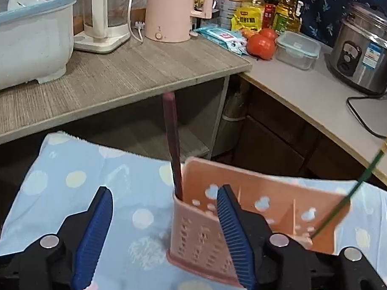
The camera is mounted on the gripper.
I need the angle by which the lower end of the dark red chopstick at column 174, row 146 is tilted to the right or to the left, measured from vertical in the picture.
to the right by 6°
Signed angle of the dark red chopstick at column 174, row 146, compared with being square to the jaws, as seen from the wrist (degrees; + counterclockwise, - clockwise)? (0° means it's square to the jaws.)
7
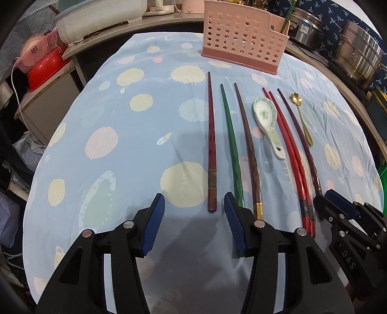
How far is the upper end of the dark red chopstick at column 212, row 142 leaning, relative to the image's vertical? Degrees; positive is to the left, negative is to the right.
1
